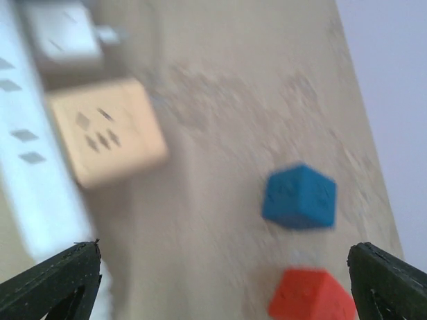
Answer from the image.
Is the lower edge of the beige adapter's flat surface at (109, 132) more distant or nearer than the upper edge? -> Nearer.
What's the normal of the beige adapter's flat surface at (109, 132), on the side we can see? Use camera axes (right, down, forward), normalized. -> x=0.45, y=-0.24, z=-0.86
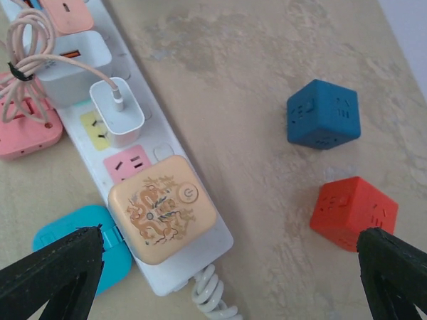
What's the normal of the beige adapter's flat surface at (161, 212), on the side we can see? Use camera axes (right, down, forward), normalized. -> x=0.32, y=-0.22, z=-0.92
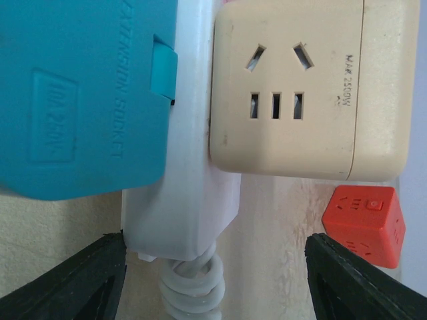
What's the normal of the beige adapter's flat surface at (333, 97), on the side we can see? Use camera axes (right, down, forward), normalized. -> x=-0.25, y=0.06, z=-0.97
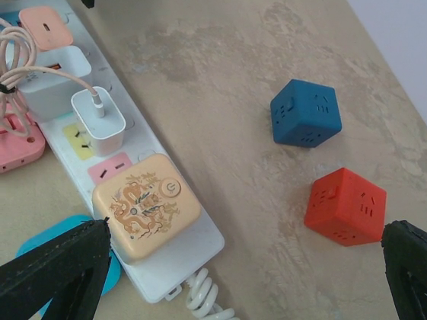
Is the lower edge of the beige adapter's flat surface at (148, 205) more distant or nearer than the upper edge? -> Nearer.
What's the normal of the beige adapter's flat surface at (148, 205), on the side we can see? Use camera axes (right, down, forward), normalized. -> x=0.15, y=-0.37, z=-0.92
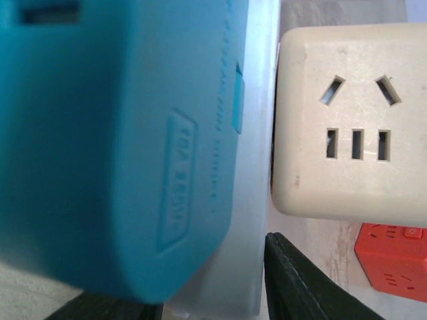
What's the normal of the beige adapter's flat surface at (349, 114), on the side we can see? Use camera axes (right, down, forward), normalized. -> x=-0.20, y=-0.06, z=-0.98
